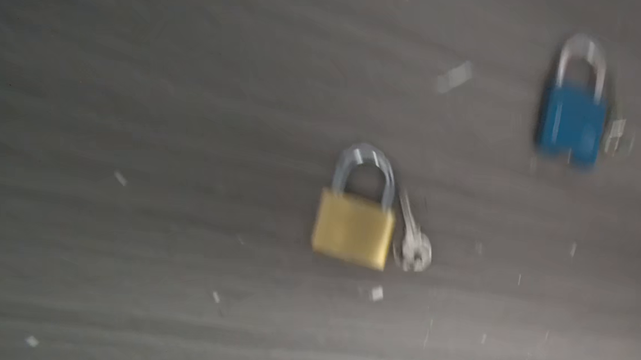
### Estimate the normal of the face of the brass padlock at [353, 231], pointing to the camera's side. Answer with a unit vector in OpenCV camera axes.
(-0.08, -0.19, -0.98)

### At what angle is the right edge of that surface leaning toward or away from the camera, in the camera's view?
1 deg toward.

